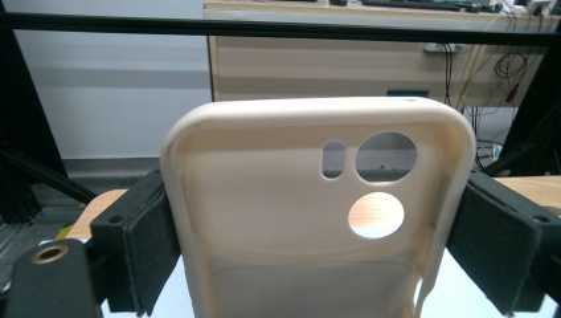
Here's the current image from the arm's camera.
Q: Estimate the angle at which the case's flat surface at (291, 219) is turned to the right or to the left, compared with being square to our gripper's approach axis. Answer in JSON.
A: {"direction": "right", "degrees": 3}
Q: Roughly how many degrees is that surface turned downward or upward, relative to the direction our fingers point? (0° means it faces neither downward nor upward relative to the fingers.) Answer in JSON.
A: {"direction": "down", "degrees": 5}
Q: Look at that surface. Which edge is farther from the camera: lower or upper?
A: The lower edge
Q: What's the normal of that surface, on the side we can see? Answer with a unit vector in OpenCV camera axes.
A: [0.05, 0.39, -0.92]
